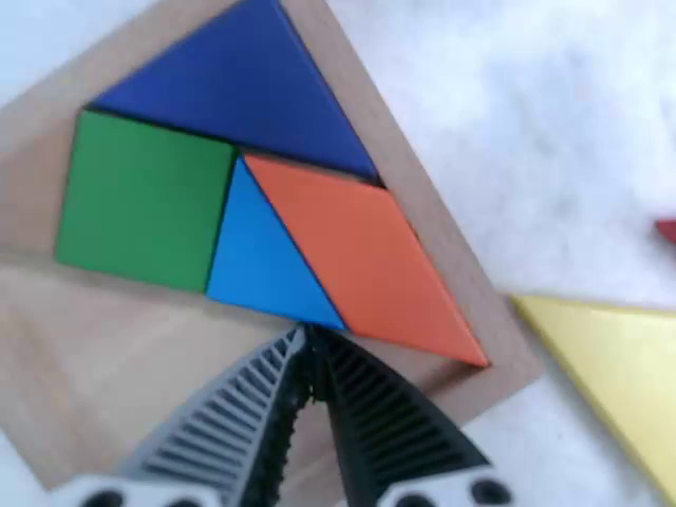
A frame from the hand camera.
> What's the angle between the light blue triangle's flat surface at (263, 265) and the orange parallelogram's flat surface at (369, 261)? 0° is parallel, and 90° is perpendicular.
1 degree
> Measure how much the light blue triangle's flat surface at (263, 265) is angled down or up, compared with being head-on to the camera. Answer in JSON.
{"direction": "down", "degrees": 8}
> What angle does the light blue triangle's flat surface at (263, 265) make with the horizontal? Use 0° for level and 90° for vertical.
2 degrees
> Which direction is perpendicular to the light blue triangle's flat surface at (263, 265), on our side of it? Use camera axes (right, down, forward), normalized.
(0.00, 0.11, -0.99)
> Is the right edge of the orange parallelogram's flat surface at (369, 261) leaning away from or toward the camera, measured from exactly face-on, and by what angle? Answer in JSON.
{"direction": "away", "degrees": 5}
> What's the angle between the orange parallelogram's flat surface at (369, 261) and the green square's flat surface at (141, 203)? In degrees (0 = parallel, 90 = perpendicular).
1 degree
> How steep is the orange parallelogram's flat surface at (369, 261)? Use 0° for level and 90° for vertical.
1 degree
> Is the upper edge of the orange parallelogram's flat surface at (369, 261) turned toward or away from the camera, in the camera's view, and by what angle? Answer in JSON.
{"direction": "toward", "degrees": 7}
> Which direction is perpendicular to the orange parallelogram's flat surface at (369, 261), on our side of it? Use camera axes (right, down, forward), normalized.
(0.02, 0.10, -0.99)
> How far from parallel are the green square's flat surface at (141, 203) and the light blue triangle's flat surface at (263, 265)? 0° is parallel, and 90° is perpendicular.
1 degree
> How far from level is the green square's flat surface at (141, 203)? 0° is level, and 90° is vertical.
2 degrees
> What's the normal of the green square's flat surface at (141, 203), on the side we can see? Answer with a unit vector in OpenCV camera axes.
(0.01, 0.11, -0.99)
